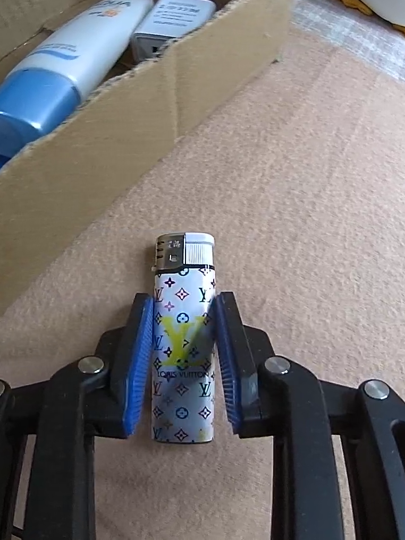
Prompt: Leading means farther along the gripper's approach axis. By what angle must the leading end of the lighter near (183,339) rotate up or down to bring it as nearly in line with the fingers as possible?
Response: turn it 57 degrees down

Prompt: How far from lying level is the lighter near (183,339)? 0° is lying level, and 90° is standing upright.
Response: 5 degrees

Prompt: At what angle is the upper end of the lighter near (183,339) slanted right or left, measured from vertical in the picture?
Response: 1 degree left

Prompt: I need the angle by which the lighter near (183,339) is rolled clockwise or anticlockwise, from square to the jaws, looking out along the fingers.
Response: 1 degree anticlockwise

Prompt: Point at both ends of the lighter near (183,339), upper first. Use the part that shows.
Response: (181,232) and (185,443)

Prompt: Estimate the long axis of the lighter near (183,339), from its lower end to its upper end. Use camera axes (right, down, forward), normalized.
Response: [-0.03, -0.99, 0.16]

